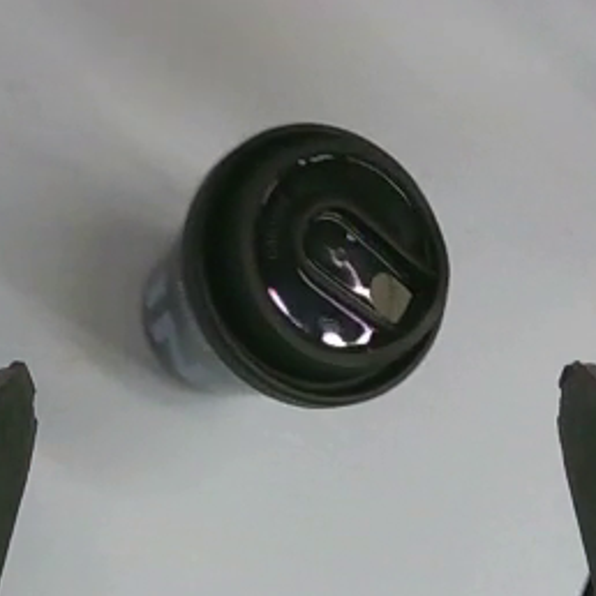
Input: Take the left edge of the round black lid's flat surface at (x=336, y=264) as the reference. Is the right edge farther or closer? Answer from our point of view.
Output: Farther.
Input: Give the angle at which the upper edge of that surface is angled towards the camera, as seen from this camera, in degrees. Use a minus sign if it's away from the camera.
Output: -16
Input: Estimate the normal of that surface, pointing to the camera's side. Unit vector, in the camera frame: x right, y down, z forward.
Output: x=0.43, y=-0.22, z=-0.88
